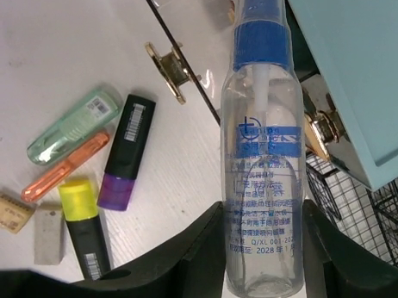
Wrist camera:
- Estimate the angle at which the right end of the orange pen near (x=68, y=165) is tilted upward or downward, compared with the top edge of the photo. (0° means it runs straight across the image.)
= upward by 39°
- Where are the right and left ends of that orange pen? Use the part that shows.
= (x=107, y=133) and (x=24, y=201)
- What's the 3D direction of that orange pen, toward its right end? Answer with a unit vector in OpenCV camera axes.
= x=0.76, y=-0.65, z=0.01
